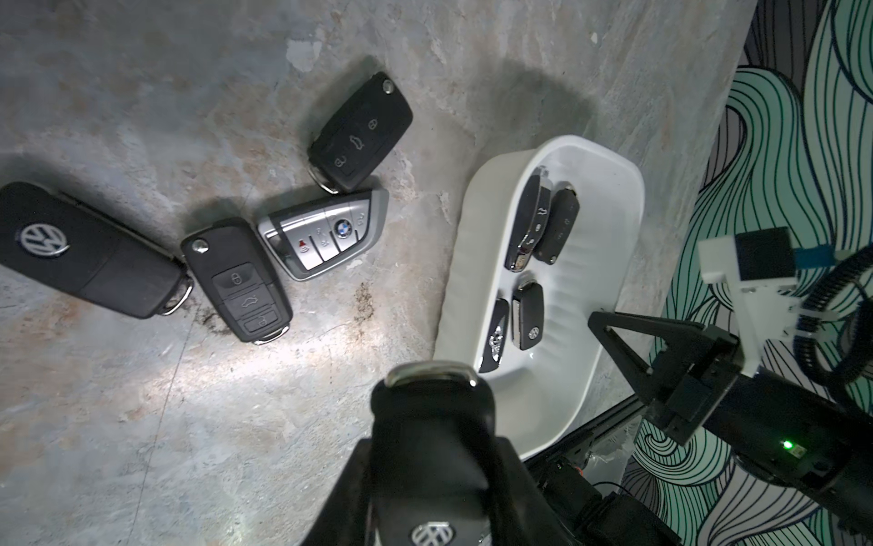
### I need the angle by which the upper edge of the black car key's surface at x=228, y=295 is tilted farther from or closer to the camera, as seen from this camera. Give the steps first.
Normal (right, down, forward): x=0.51, y=0.31, z=-0.80
Result: Closer by 21°.

